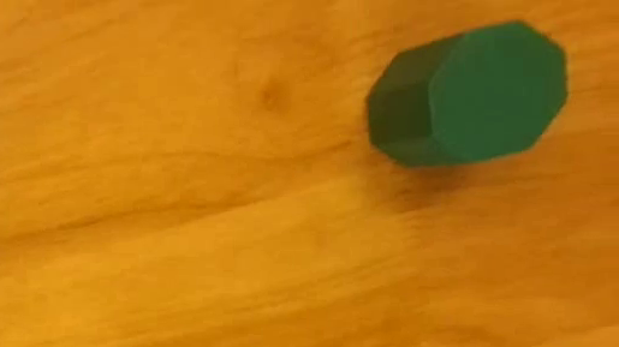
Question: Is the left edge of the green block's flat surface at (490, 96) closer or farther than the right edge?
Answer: closer

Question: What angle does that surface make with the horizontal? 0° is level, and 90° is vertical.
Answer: 3 degrees

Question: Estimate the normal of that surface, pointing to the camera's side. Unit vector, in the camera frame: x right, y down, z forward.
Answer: (0.36, 0.02, -0.93)

